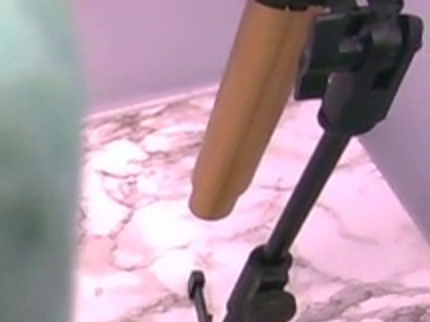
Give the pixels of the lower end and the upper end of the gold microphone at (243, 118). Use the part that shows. (209, 220) and (284, 1)
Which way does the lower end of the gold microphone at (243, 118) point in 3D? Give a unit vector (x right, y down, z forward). x=-0.15, y=0.66, z=0.73
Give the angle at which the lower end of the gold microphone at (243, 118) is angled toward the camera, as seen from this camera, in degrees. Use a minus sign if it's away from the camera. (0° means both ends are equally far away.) -45
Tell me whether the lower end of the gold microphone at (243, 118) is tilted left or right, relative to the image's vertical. Left
